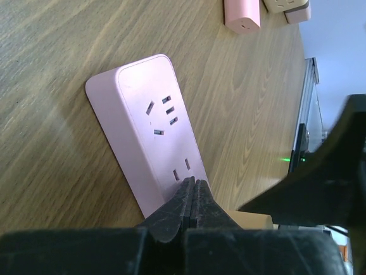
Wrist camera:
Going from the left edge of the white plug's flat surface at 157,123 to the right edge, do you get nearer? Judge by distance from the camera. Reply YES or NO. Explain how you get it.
Normal (right, down, forward): (0.79, -0.04, -0.61)
Result: NO

